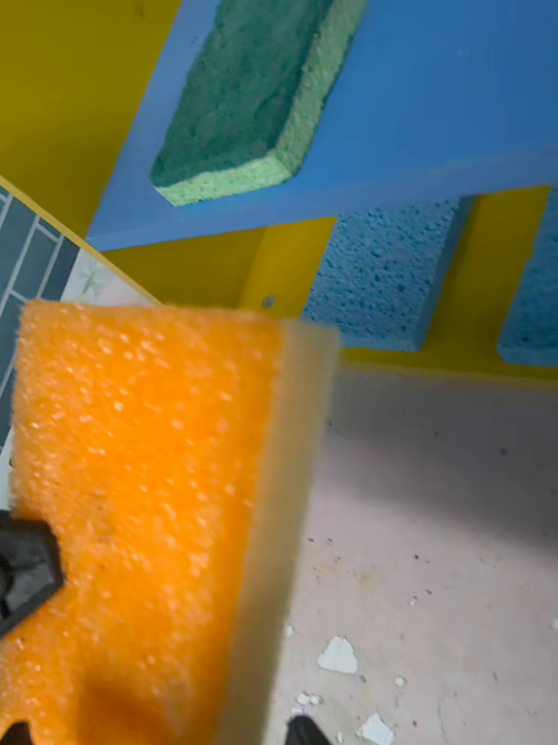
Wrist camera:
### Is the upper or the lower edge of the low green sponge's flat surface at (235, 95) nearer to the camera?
the lower edge

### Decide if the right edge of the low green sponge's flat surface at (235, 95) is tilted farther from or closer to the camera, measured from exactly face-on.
closer to the camera

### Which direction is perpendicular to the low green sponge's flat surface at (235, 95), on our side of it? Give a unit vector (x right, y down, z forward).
x=-0.53, y=-0.41, z=-0.74

